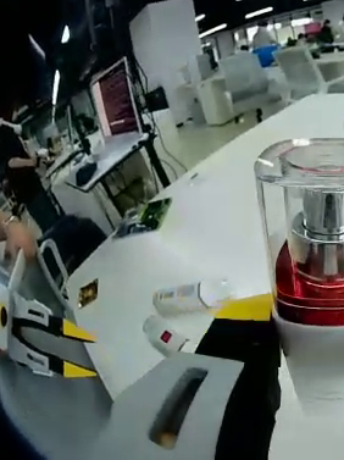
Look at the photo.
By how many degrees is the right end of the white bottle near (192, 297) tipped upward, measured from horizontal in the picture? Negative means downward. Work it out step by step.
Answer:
Ends: right (230, 289); left (153, 304)
Result: 11
